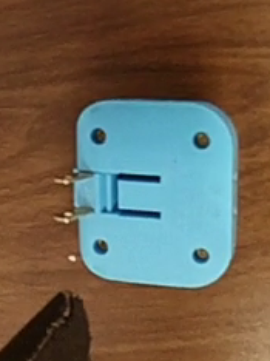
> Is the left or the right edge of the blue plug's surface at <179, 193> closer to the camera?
right
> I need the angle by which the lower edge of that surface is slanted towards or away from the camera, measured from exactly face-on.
away by 13 degrees
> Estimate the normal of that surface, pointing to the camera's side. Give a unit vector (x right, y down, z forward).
(-0.30, 0.19, -0.93)
